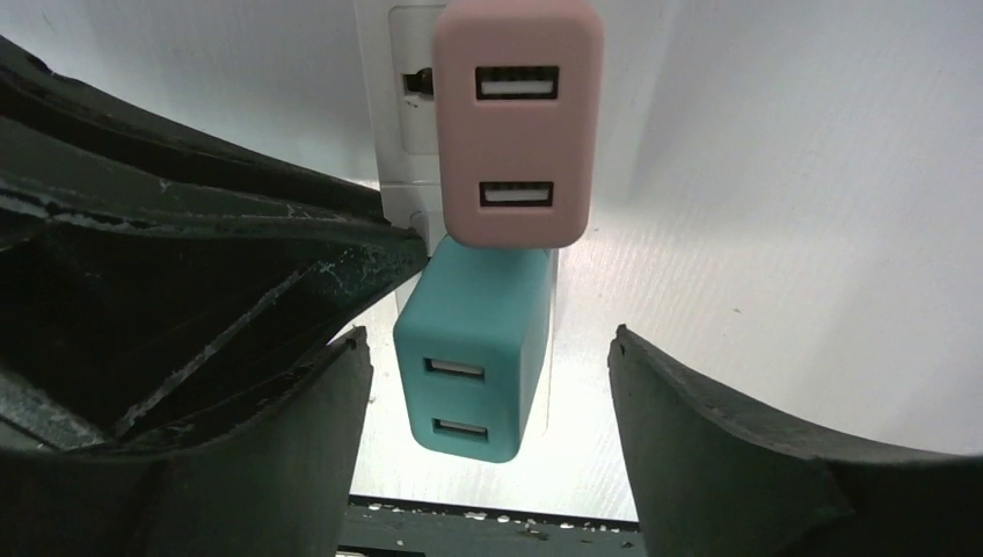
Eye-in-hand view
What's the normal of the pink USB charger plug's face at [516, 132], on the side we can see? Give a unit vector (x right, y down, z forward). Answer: (-0.05, 0.51, -0.86)
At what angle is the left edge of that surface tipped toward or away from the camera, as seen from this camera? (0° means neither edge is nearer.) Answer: 0°
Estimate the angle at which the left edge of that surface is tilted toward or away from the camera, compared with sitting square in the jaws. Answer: away from the camera by 2°
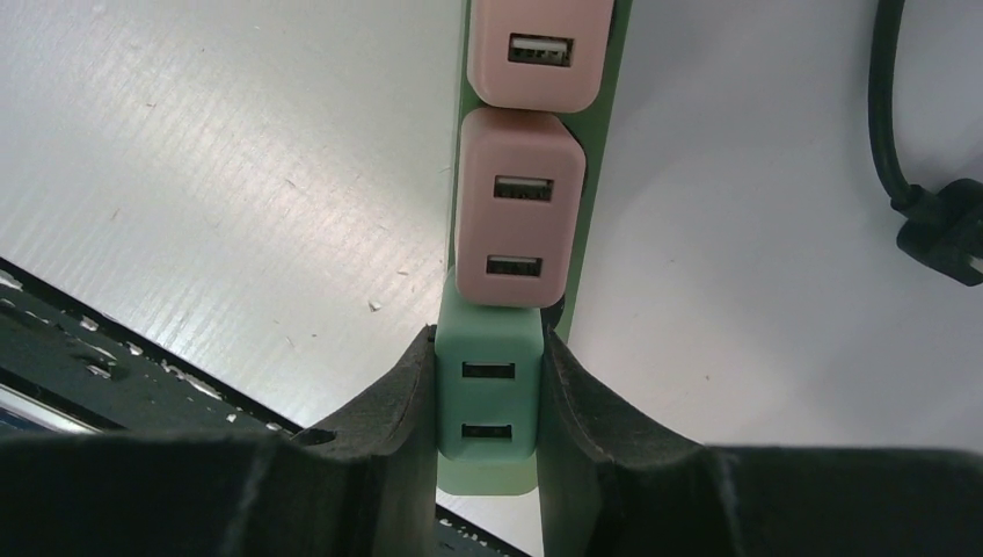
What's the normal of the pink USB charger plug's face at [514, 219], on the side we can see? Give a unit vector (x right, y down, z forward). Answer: (0.08, 0.39, -0.92)
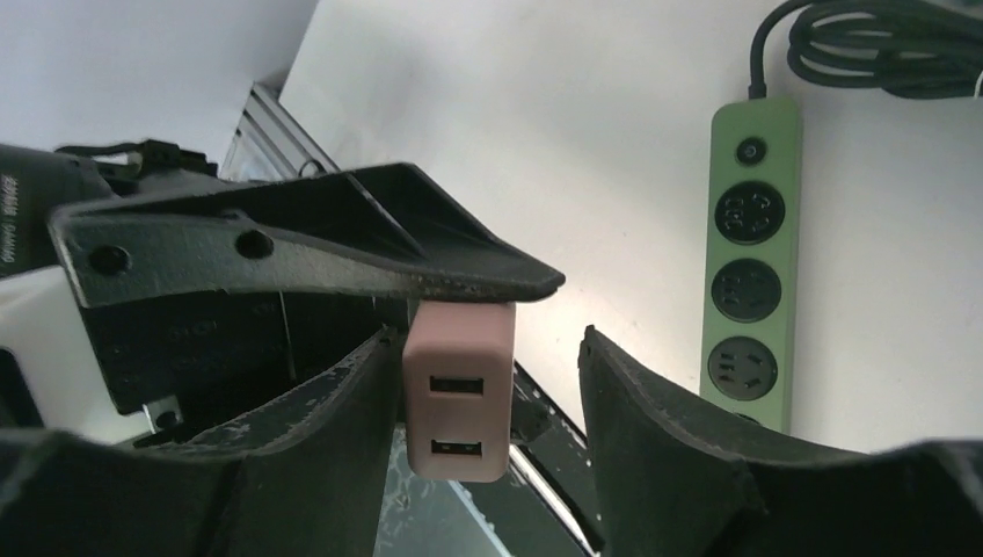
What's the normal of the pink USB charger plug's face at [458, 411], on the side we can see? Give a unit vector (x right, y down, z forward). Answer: (-0.06, 0.30, -0.95)
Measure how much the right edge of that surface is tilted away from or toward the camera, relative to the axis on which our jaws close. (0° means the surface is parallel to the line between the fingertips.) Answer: toward the camera by 3°
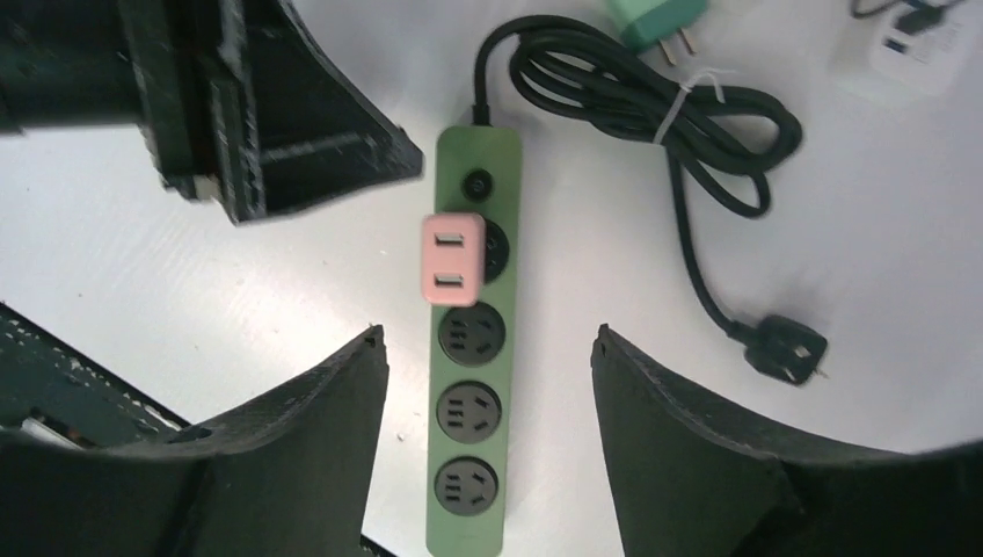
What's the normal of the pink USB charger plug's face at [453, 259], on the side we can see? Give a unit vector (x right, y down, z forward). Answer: (-0.03, 0.12, -0.99)
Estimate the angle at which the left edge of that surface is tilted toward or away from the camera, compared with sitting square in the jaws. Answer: away from the camera by 1°
